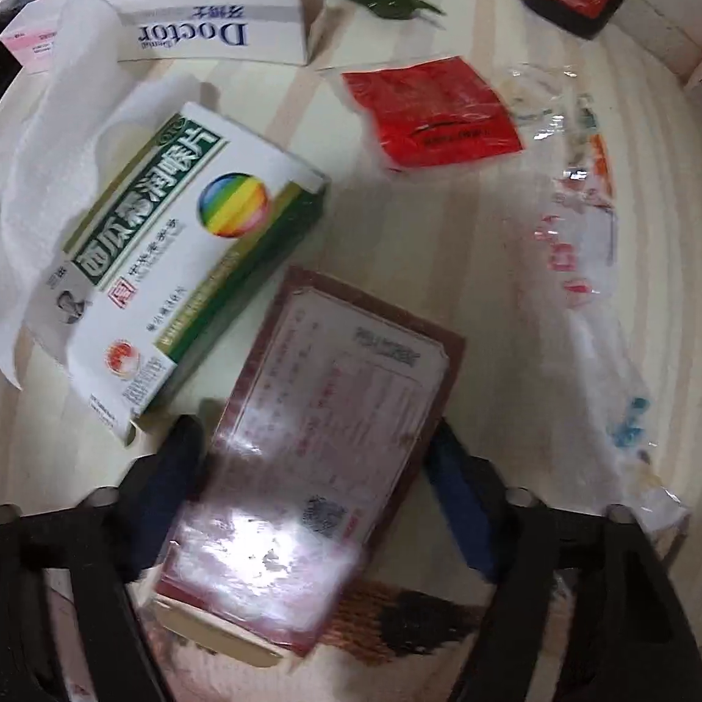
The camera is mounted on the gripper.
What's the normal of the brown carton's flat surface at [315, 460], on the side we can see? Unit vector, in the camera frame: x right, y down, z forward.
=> [0.02, -0.05, -1.00]
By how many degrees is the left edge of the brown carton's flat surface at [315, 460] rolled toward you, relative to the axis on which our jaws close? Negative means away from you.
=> -5
